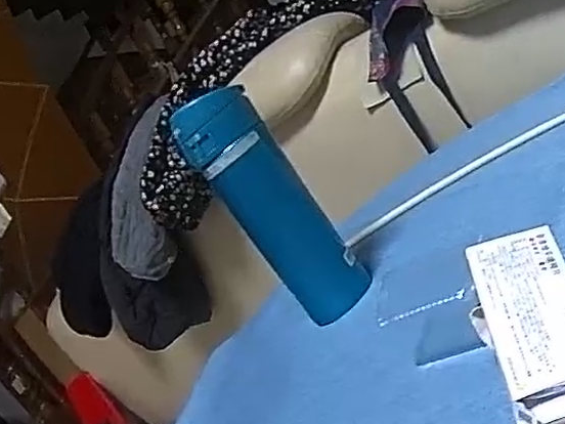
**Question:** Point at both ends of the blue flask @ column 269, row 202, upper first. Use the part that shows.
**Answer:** column 197, row 91 and column 348, row 310

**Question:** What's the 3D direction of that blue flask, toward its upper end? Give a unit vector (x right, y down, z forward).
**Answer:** x=-0.60, y=-0.78, z=-0.19

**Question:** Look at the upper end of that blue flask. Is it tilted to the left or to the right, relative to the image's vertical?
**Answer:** To the left.

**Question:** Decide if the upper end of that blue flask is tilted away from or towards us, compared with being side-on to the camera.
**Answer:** Towards us.

